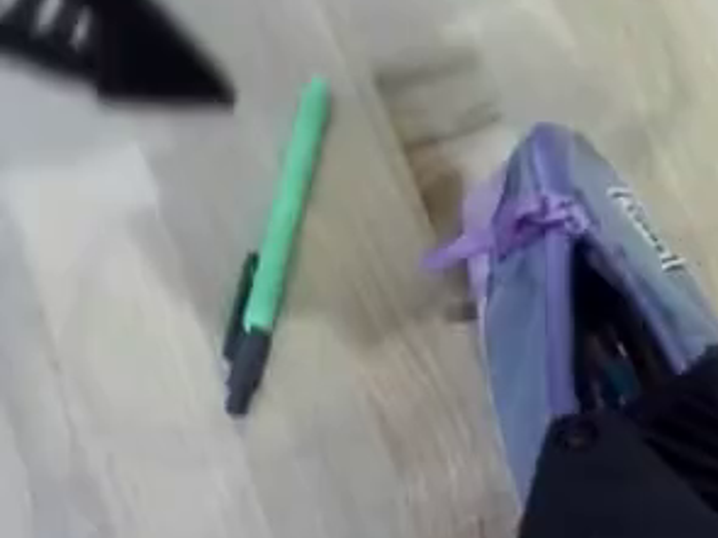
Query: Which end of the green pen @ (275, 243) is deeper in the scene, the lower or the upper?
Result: upper
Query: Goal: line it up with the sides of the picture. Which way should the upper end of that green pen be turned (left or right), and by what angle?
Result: turn it left by 16 degrees
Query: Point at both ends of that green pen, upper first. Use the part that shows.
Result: (322, 78) and (228, 414)
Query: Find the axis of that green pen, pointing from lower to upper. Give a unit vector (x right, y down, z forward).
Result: (0.21, -0.93, 0.31)
